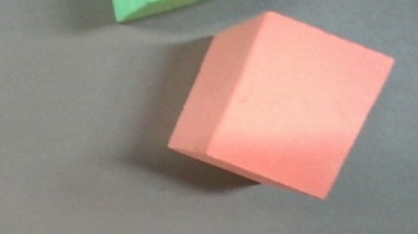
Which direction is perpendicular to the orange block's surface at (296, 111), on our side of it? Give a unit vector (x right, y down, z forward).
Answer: (0.34, -0.01, -0.94)
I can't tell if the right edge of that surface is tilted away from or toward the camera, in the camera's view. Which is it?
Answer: Away
